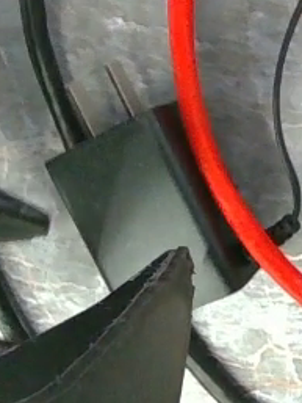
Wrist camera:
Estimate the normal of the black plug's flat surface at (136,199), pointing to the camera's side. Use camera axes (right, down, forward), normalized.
(-0.45, 0.24, -0.86)
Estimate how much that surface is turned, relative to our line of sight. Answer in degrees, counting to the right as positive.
-28
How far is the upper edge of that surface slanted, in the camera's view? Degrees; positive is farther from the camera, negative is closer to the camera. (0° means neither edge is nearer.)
-15
